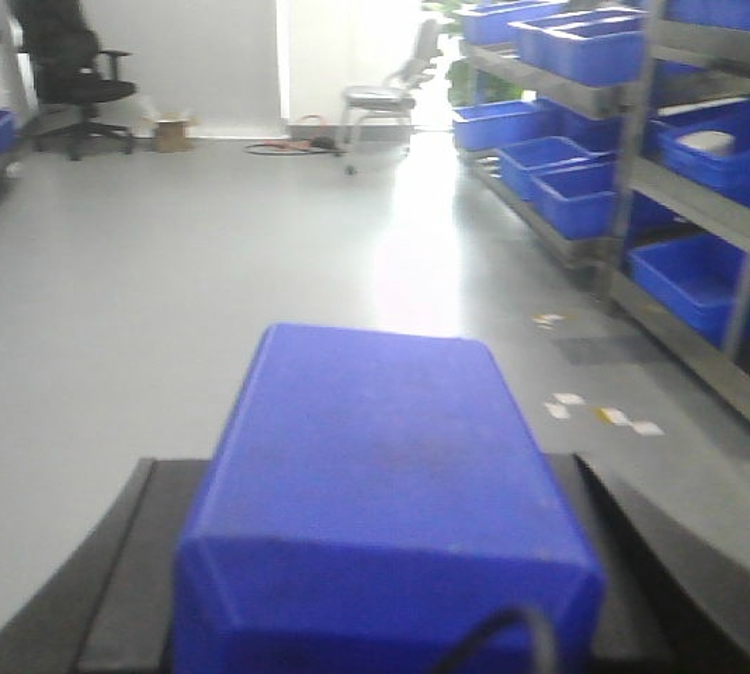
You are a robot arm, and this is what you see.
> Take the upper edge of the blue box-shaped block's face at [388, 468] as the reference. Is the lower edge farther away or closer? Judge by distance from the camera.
closer
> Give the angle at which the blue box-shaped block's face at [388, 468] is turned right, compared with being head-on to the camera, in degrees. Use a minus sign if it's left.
7
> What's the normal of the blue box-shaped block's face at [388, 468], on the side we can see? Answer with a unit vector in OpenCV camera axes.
(0.06, -0.90, -0.43)
